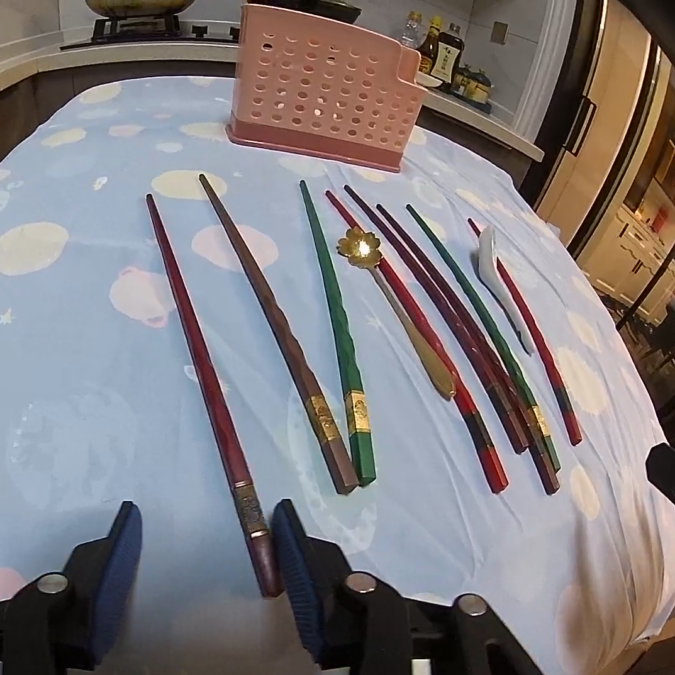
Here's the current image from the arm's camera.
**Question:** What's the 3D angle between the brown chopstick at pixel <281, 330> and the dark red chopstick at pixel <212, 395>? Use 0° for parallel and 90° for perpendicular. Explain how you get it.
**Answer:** Ends: upper <200, 174>; lower <350, 492>
Axis, lower to upper (right, down, forward): (-0.41, -0.74, 0.54)
Other ends: upper <147, 194>; lower <275, 596>
Other axis, lower to upper: (-0.42, -0.75, 0.51)
Result: 2°

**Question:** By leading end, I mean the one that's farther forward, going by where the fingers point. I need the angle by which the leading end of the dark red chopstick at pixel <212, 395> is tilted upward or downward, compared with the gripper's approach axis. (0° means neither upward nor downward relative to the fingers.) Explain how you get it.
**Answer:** Ends: upper <147, 194>; lower <275, 596>
Axis, lower to upper (right, down, forward): (-0.42, -0.75, 0.51)
Fingers: (-0.34, -0.09, 0.94)
Result: 45° upward

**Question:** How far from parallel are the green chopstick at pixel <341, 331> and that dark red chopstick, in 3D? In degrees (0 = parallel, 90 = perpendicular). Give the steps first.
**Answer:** Ends: upper <301, 180>; lower <365, 485>
Axis, lower to upper (right, down, forward): (-0.14, -0.74, 0.66)
Other ends: upper <147, 194>; lower <275, 596>
Other axis, lower to upper: (-0.42, -0.75, 0.51)
Result: 19°

